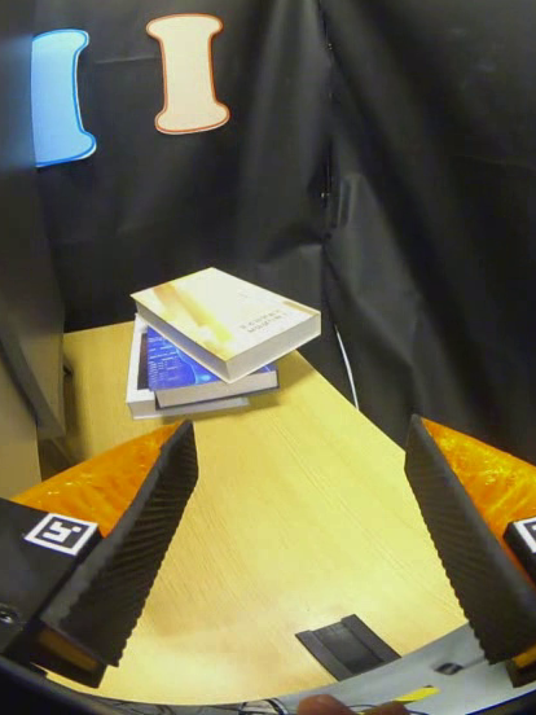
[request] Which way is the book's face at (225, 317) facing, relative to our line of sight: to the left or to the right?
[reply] Left.
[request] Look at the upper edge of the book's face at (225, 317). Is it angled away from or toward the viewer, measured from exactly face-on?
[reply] Away.
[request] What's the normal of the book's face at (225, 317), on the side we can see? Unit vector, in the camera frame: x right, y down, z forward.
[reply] (-0.09, -0.76, -0.64)
